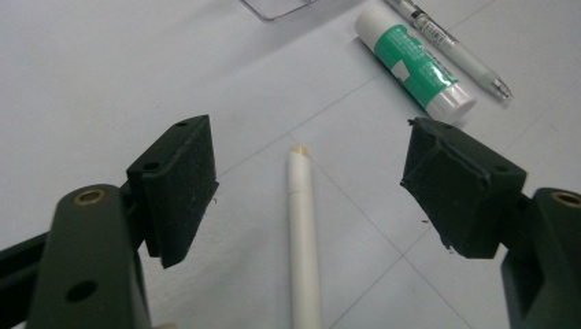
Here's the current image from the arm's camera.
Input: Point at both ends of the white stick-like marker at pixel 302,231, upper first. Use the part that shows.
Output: 296,146 and 309,328
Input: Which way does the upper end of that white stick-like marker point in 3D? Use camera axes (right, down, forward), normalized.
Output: (-0.05, -0.91, 0.42)
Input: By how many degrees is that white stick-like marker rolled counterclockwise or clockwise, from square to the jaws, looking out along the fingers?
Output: 4° CCW
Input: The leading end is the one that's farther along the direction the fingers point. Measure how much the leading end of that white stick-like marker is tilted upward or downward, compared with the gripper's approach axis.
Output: 47° up
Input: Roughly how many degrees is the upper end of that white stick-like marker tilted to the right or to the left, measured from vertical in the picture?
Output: 4° left
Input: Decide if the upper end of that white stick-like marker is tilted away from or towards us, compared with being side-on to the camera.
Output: away
